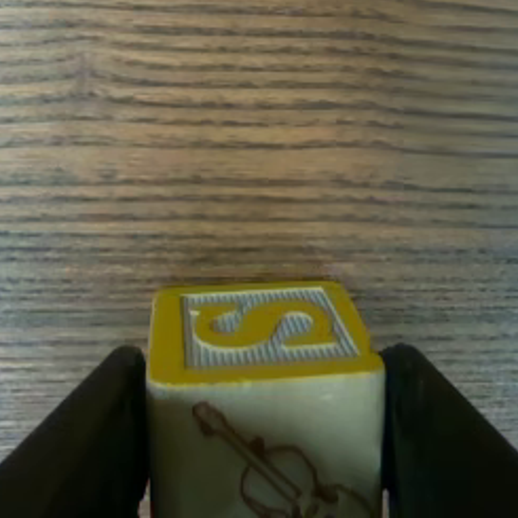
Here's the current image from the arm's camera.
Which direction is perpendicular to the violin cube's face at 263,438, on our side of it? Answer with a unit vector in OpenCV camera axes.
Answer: x=0.07, y=0.34, z=-0.94
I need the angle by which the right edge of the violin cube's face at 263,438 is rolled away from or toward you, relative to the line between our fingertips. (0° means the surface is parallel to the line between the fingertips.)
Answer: 5° away.
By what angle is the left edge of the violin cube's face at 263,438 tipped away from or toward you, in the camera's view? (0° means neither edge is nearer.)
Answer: 5° toward.
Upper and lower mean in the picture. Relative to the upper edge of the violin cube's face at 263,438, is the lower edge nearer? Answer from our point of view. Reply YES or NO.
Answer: NO
